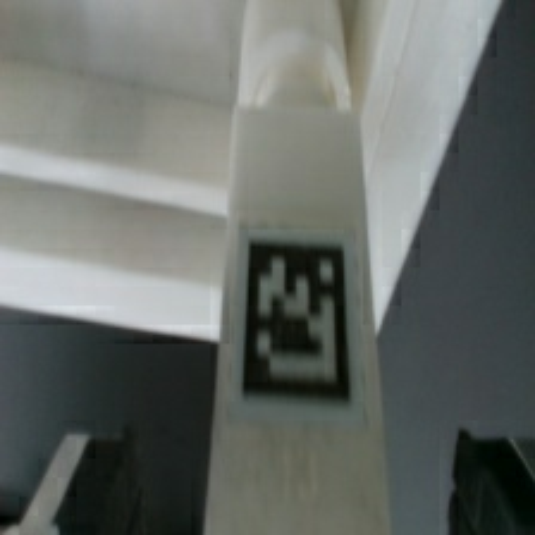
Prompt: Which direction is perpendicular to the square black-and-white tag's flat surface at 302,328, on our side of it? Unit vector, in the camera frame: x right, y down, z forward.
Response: x=0.00, y=-0.51, z=-0.86

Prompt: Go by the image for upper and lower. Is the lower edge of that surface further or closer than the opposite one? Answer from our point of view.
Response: Closer.

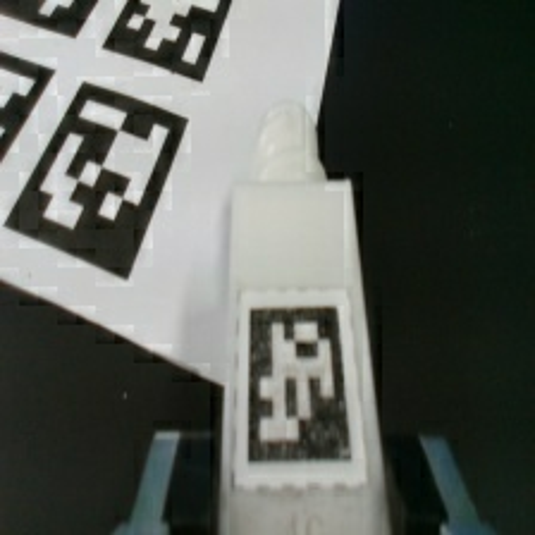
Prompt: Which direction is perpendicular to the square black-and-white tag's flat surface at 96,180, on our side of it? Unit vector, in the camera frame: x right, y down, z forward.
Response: x=0.00, y=-0.62, z=-0.78

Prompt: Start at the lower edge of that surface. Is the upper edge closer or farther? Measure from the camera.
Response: Farther.

